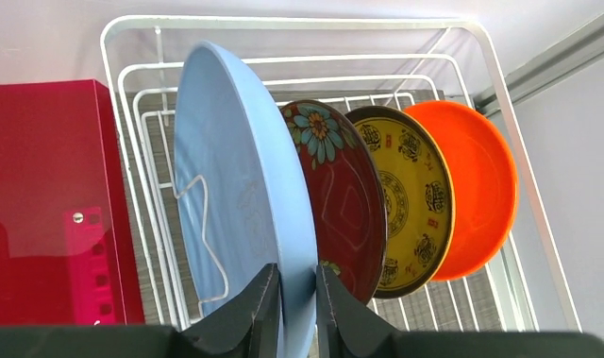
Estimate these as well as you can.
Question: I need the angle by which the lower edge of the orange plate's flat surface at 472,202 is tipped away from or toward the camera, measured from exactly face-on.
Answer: 0 deg

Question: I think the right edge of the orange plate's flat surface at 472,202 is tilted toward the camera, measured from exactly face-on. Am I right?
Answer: yes

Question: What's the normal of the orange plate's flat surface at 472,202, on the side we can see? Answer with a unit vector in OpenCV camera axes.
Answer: (-0.80, -0.03, -0.60)

